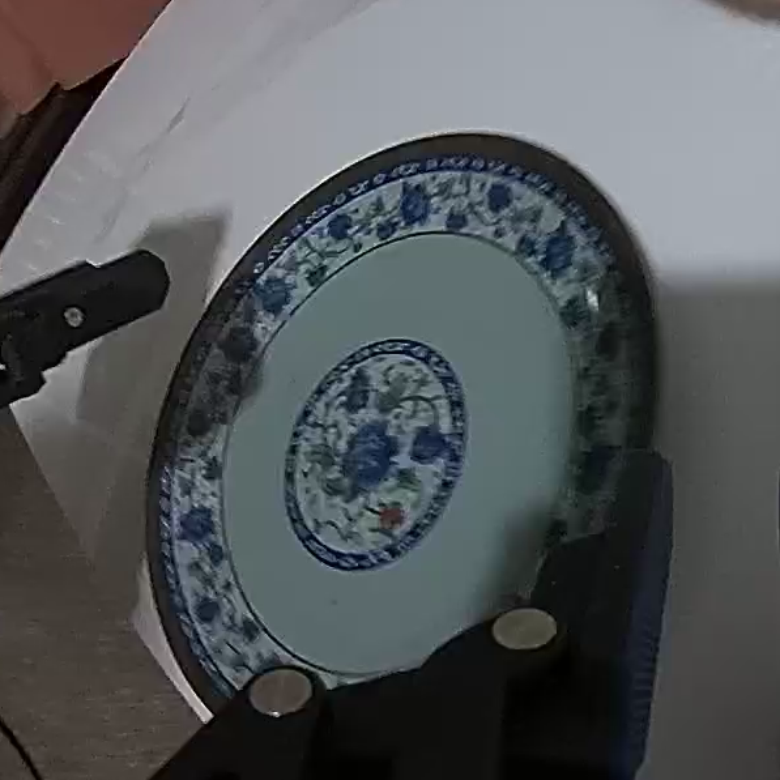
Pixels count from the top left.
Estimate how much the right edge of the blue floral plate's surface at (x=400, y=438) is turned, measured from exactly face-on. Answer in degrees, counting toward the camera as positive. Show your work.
Normal (right, down, forward): (-0.62, -0.36, -0.70)
Result: 40
